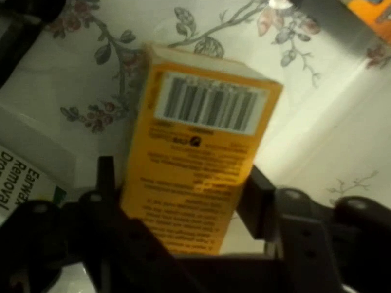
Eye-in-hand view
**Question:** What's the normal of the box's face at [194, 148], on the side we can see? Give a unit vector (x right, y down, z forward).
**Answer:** (0.21, 0.43, -0.88)

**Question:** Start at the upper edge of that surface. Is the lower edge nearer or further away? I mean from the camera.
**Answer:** further away

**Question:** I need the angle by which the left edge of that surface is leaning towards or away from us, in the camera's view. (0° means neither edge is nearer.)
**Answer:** 13 deg towards us

